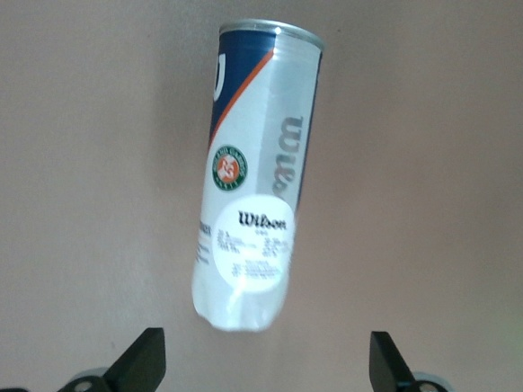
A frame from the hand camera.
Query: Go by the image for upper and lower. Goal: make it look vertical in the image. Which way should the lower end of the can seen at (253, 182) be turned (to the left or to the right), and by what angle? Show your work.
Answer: Ends: lower (235, 331); upper (274, 21)
Result: turn it right by 7 deg
